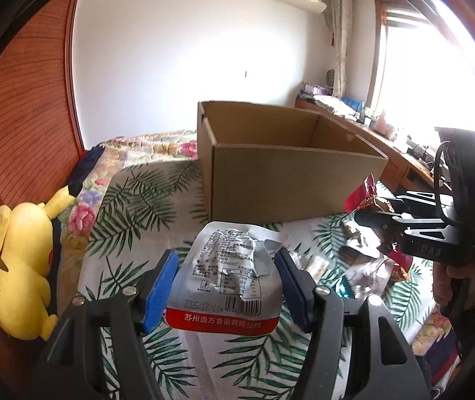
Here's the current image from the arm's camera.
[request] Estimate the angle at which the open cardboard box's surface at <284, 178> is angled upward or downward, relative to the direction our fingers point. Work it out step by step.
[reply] Normal (right, down, forward): [0.23, 0.67, -0.71]
Fingers: [-0.06, -0.24, 0.97]
Result: 29 degrees downward
